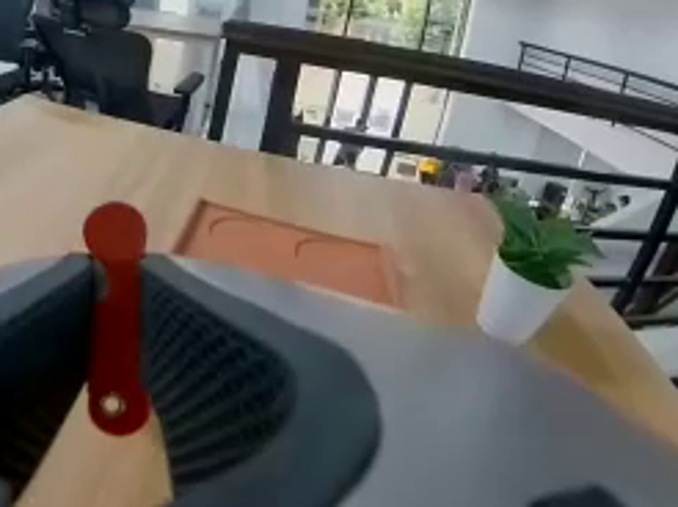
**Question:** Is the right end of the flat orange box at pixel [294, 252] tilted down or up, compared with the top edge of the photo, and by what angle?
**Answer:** down by 15°

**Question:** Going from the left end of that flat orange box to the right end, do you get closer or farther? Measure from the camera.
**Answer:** farther

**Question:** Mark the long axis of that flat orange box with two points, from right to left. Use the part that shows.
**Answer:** [412, 282] and [184, 219]

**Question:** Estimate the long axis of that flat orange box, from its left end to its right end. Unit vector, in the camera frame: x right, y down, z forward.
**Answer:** x=0.94, y=0.24, z=0.23

